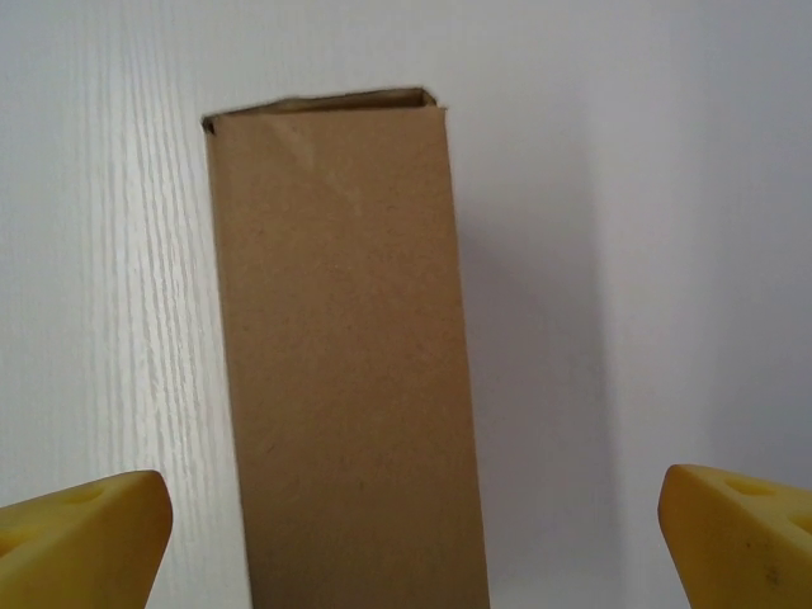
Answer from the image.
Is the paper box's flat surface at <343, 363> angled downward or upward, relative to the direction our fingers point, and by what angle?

Upward by 27 degrees.

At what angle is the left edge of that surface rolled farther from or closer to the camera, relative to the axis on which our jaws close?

Closer to the camera by 3 degrees.

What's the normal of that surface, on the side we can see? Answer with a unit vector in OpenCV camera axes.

(0.04, -0.02, -1.00)

